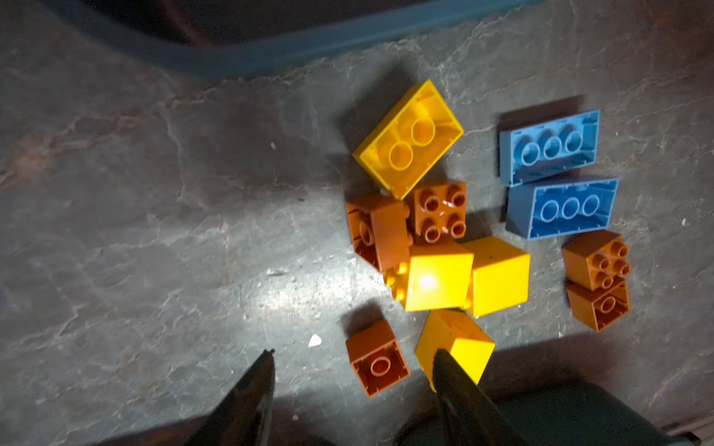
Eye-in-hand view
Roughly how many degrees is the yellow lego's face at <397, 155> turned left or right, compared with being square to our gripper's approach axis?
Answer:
13° right
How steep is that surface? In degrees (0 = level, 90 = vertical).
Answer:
3°
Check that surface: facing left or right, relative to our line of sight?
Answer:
right
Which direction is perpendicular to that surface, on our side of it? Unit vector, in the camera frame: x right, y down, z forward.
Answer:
[0.24, 0.24, -0.94]
